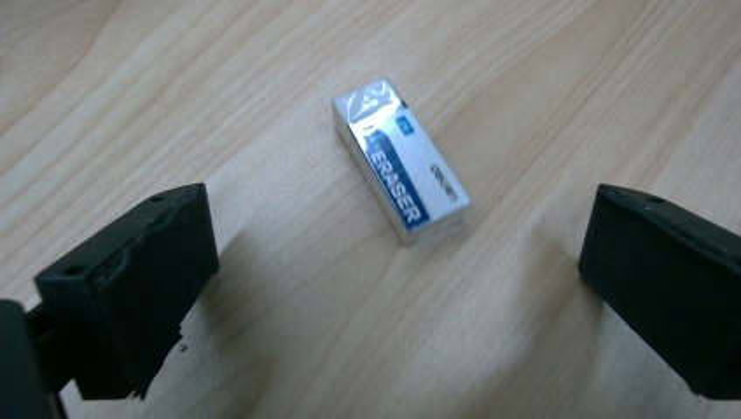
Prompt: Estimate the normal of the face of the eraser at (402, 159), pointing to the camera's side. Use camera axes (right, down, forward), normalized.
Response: (-0.01, -0.36, -0.93)

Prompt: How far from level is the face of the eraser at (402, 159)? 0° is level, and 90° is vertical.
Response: 2 deg

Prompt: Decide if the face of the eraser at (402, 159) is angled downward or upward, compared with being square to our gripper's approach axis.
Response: up

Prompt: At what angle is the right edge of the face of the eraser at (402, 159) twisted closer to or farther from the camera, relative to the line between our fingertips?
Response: 1 deg closer

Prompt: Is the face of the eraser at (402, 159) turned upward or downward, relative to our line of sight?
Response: up

